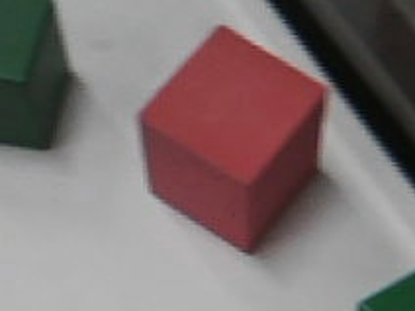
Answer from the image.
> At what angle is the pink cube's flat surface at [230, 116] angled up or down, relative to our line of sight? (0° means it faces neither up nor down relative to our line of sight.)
up by 36 degrees
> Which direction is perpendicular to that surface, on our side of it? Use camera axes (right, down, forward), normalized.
x=-0.02, y=-0.55, z=-0.83
